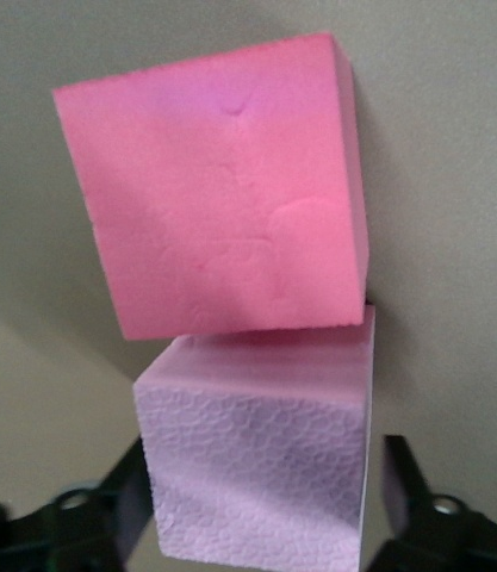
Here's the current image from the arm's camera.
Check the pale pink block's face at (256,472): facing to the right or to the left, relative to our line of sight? left
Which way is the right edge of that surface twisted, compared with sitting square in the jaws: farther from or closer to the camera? closer
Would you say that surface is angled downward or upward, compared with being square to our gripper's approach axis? down
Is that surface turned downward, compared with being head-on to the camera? yes
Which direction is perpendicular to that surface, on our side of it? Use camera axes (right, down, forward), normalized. (-0.28, 0.34, -0.90)
